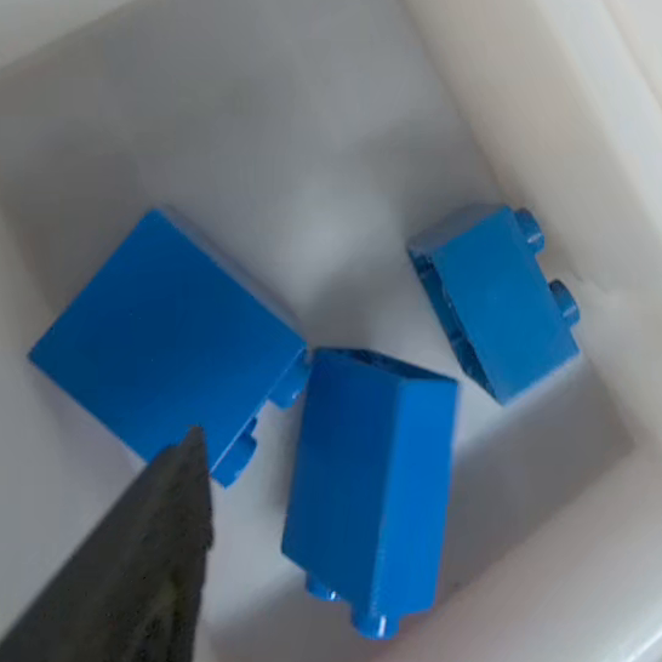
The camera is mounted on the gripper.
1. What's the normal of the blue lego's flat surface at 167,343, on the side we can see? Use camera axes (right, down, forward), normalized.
x=0.08, y=0.14, z=-0.99
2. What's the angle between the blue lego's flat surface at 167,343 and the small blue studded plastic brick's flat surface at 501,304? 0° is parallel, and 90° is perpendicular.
0 deg
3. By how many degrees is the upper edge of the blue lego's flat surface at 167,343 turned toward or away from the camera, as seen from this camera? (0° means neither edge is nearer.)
toward the camera by 8 deg
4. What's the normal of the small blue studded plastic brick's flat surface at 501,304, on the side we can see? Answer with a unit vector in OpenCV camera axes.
x=0.07, y=0.15, z=-0.99
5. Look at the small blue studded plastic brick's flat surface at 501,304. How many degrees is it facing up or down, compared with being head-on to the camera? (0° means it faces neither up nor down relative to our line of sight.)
down by 7 deg
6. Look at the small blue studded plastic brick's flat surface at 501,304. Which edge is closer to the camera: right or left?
the left edge
